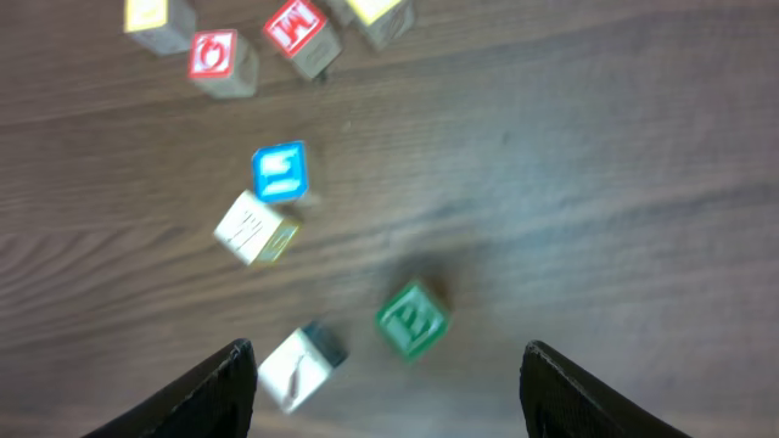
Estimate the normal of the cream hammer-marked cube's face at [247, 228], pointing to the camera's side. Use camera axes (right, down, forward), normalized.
[-0.18, -0.09, -0.98]
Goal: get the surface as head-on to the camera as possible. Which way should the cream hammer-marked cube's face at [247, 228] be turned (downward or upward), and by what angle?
Turn it down by 4°.
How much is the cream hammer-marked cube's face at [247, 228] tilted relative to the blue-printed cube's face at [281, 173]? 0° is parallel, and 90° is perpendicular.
0°.
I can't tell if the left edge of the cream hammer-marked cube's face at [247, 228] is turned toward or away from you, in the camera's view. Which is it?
Away.
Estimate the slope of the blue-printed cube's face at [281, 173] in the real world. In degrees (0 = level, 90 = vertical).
1°.
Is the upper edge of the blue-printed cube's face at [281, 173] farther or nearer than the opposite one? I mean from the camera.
Farther.
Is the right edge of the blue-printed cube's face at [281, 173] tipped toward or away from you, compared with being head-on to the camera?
Toward.
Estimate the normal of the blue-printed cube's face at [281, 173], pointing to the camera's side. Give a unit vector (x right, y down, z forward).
[-0.18, -0.09, -0.98]
